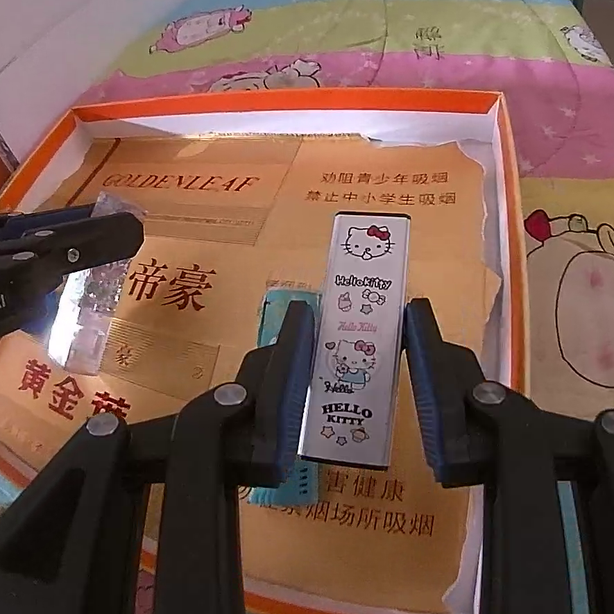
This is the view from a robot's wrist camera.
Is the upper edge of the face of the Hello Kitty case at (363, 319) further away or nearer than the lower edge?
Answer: Further away.
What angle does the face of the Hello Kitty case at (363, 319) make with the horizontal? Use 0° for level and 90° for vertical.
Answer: 10°.
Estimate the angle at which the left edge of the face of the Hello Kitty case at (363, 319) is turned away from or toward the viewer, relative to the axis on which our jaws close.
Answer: 4° away.
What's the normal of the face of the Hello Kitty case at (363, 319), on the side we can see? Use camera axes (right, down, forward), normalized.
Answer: [-0.18, -0.34, -0.92]
